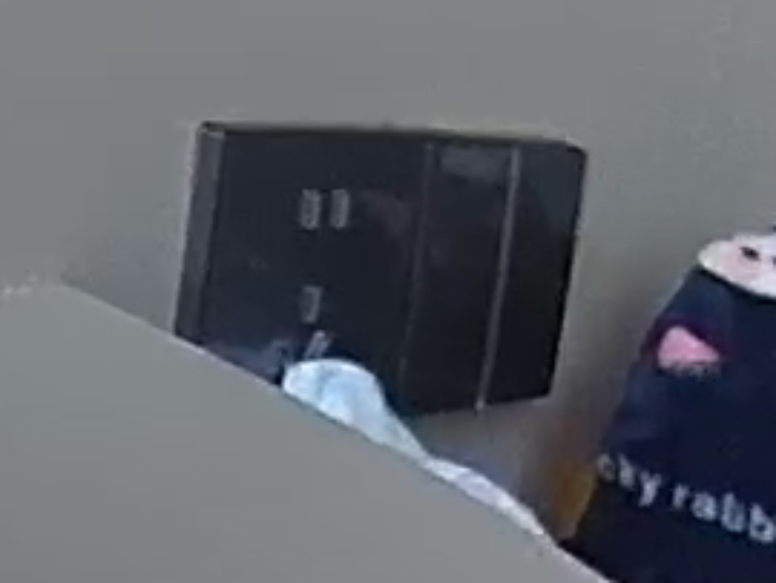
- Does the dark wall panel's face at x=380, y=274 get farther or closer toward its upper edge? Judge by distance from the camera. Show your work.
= Normal (right, down, forward): [0.77, 0.30, -0.57]
Result: Closer.
